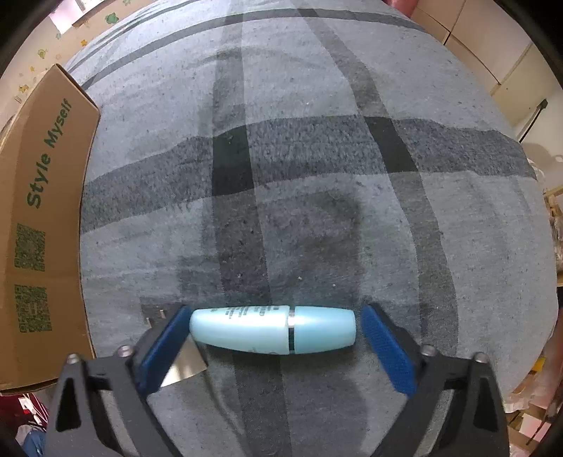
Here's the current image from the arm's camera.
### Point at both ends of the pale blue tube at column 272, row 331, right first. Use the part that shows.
column 355, row 328 and column 190, row 325

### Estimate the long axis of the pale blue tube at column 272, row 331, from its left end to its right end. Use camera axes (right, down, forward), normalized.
(1.00, -0.04, -0.09)

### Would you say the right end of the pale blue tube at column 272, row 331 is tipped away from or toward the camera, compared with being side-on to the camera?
toward the camera

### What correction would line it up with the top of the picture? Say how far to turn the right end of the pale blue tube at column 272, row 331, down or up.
turn it 1 deg up

